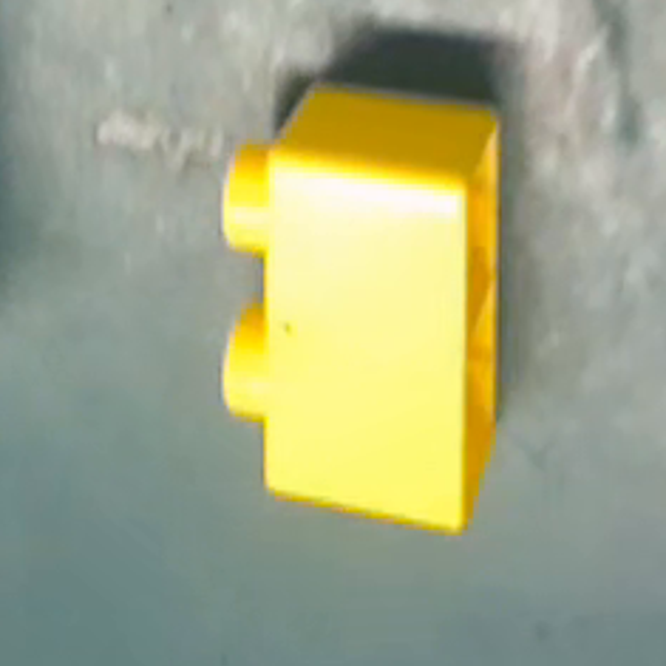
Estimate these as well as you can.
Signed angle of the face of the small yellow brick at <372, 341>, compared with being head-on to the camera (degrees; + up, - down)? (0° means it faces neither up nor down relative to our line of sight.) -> -30
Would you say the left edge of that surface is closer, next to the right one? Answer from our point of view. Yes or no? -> No.
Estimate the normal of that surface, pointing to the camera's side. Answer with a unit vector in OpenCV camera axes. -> (-0.21, 0.48, -0.85)
